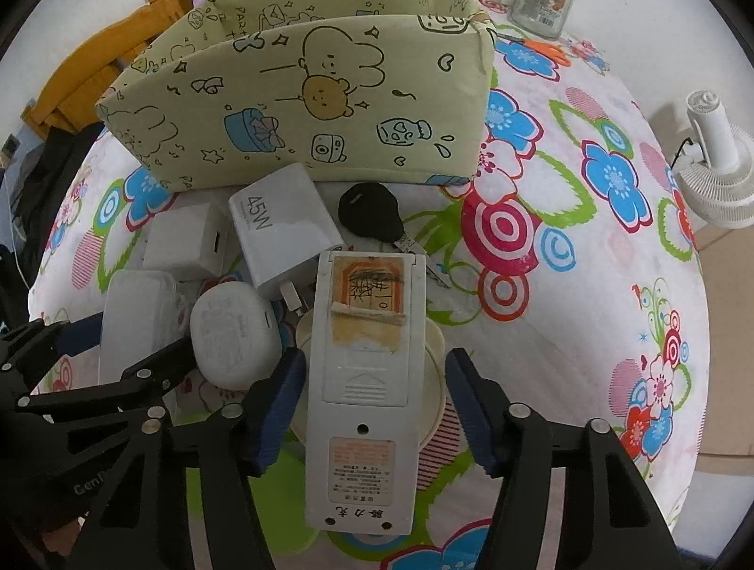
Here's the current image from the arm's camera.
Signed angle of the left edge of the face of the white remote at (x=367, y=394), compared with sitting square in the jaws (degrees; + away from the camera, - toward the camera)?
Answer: 2
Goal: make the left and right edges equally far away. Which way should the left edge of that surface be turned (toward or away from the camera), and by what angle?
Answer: Turn it 4 deg toward the camera.
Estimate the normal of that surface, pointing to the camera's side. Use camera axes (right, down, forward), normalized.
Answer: x=-0.03, y=-0.26, z=-0.97
